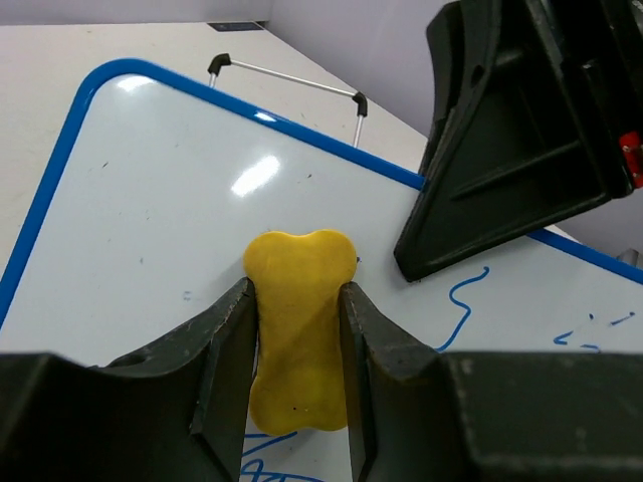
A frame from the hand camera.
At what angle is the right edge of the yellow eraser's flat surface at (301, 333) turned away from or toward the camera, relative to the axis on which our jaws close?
5 deg away.
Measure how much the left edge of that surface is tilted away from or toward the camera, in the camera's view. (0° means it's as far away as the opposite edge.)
2 deg toward.
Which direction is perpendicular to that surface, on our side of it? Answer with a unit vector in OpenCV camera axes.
[0.09, -0.01, -1.00]
